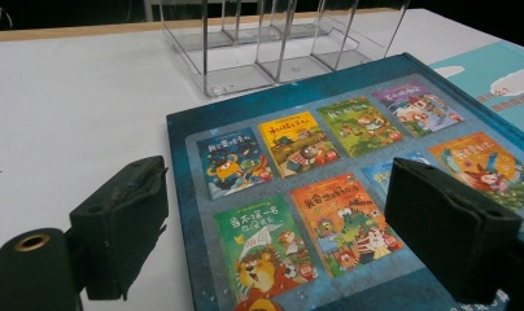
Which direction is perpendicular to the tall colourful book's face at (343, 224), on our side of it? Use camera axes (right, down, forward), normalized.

[-0.04, -0.65, -0.76]

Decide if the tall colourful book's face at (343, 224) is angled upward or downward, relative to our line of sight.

upward

